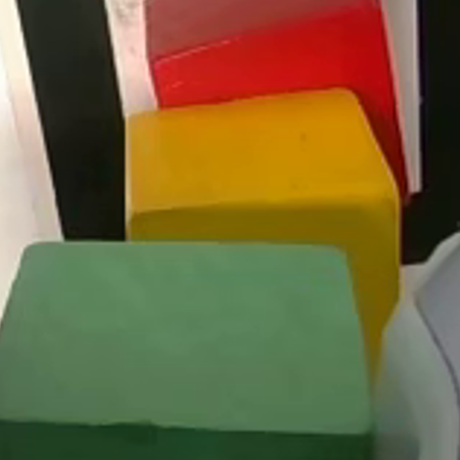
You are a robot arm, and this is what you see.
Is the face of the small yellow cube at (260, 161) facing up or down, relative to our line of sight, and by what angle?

63 degrees up

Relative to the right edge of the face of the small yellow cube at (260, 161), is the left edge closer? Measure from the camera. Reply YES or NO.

NO

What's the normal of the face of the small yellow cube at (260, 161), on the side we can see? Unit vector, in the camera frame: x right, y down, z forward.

[-0.08, -0.86, -0.50]

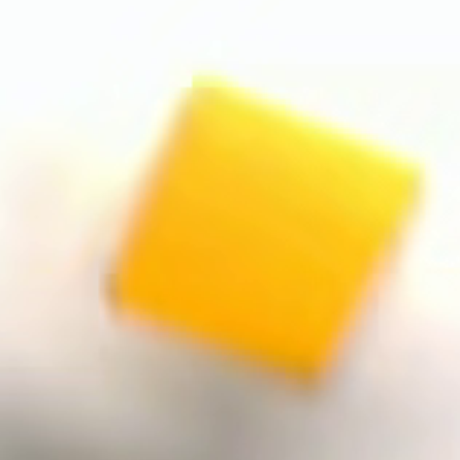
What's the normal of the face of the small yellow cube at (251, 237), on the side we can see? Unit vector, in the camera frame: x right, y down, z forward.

[0.04, 0.18, -0.98]

